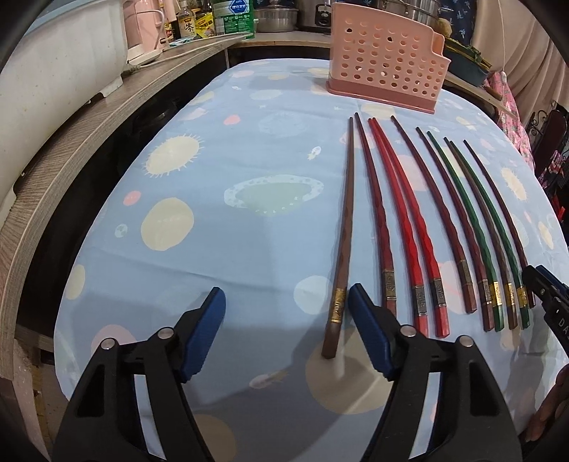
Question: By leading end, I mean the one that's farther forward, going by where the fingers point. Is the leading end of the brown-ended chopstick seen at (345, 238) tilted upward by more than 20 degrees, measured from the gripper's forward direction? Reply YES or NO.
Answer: YES

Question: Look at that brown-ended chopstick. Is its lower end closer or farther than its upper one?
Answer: closer

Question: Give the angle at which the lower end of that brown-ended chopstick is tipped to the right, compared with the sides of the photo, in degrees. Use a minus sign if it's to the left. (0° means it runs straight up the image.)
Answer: -5

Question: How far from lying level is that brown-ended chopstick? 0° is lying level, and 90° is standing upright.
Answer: 0 degrees

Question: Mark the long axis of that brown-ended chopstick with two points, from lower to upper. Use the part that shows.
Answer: (327, 358) and (350, 117)

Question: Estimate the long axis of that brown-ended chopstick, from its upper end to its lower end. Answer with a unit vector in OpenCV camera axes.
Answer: x=-0.23, y=0.83, z=-0.51

